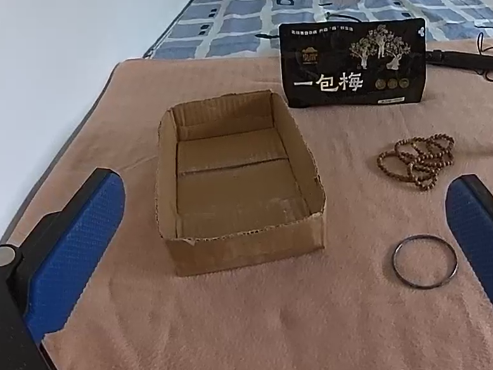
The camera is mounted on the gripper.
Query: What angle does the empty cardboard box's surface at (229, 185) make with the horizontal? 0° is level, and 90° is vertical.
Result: 1°
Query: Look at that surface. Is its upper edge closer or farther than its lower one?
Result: Farther
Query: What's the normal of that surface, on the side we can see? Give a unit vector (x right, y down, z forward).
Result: (-0.12, -0.73, -0.67)
